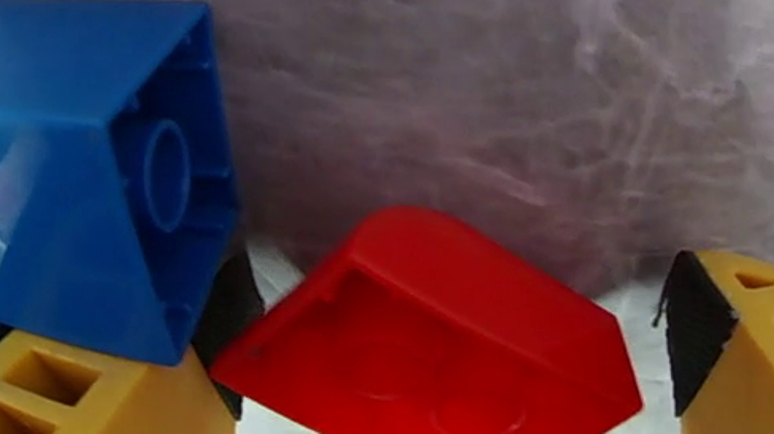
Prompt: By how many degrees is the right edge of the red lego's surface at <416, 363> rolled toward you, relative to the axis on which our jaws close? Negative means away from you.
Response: -3

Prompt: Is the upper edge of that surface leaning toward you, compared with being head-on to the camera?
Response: yes

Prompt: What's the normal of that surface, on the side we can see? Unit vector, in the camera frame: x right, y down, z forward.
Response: x=-0.04, y=0.50, z=-0.87

